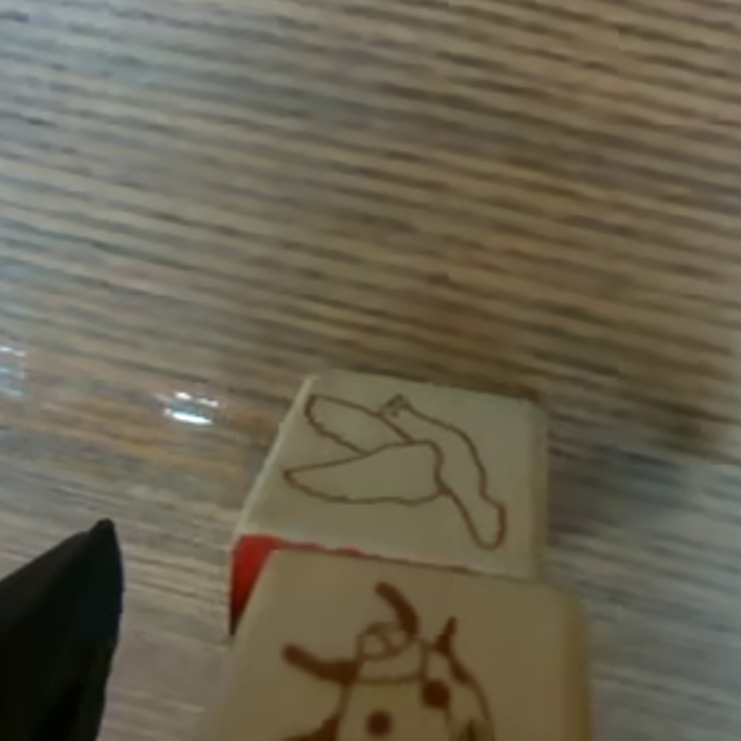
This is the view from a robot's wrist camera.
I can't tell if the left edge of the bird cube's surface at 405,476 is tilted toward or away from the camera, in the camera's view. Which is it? Toward
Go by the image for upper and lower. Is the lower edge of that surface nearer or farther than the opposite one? Nearer
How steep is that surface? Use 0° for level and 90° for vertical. 89 degrees
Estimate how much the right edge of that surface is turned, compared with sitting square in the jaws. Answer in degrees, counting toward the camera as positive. -7
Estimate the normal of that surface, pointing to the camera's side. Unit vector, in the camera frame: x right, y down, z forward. (0.09, -0.86, -0.51)
